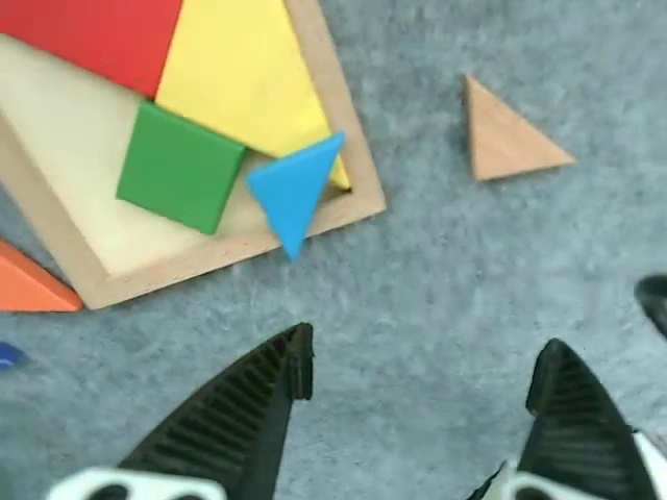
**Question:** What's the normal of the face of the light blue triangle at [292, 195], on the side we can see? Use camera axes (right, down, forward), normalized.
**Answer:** [-0.03, 0.47, -0.88]

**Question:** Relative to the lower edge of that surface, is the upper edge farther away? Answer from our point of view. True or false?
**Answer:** False

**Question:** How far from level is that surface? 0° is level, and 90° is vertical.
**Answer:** 3°

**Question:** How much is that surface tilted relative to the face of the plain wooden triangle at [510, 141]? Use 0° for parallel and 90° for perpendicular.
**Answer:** 4°

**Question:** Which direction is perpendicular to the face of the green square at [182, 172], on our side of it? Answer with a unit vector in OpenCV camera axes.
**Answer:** [-0.04, 0.43, -0.90]

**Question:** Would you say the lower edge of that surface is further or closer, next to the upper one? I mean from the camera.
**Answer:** Further

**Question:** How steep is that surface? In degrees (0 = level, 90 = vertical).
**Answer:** 2°

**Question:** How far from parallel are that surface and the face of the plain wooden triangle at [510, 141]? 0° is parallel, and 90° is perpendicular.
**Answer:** 1°

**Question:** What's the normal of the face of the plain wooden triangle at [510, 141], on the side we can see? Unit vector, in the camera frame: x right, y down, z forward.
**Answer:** [-0.02, 0.41, -0.91]

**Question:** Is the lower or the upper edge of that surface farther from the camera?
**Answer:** Lower

